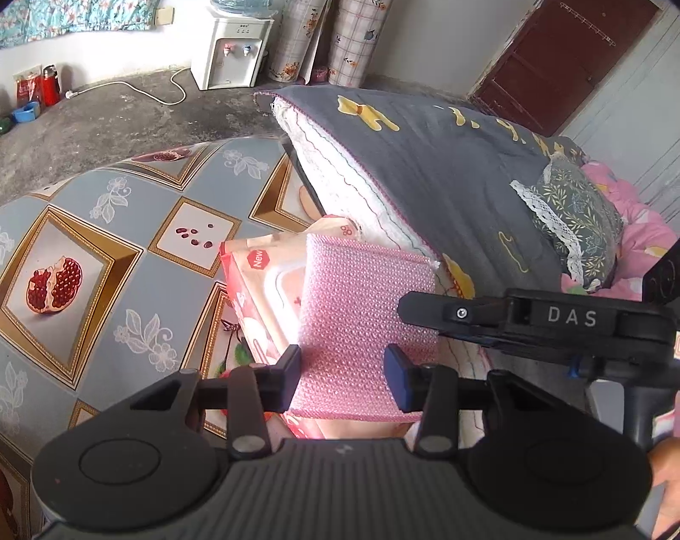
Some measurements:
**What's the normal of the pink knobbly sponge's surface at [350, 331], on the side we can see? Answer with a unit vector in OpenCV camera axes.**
(0.19, -0.15, -0.97)

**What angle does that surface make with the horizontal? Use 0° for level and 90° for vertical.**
24°.

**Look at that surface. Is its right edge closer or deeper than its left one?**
Deeper.

